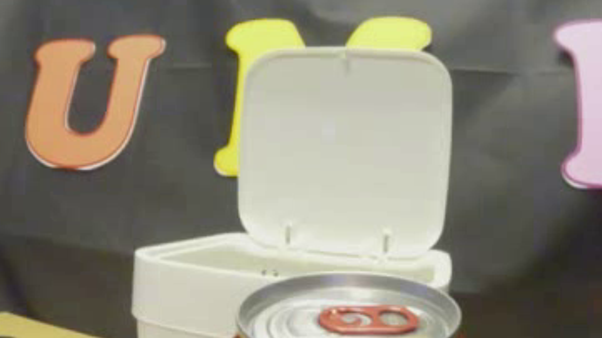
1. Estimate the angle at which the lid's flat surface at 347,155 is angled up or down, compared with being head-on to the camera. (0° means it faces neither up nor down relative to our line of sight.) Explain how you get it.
Normal (right, down, forward): (-0.32, 0.09, -0.94)
Result: down by 4°
